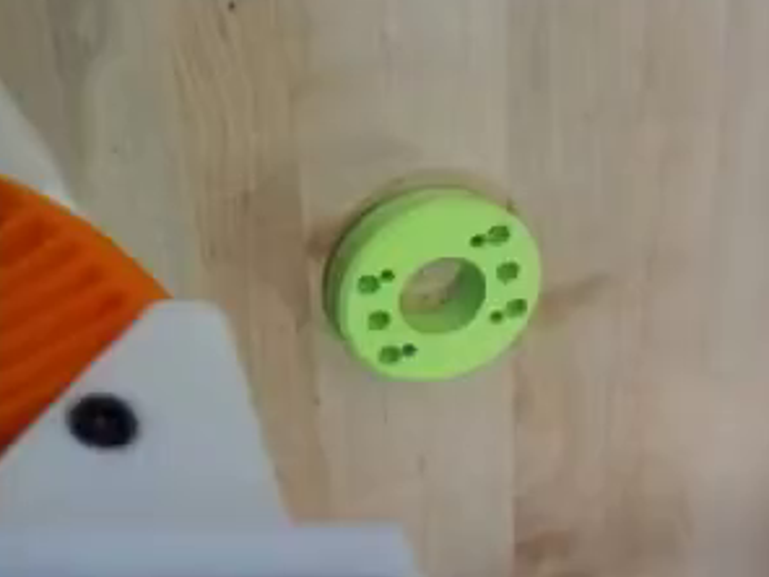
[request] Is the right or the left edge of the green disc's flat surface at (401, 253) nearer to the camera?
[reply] the left edge
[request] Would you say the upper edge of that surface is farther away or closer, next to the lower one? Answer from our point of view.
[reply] closer
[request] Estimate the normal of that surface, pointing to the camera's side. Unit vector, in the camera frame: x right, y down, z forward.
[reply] (0.42, 0.44, -0.79)
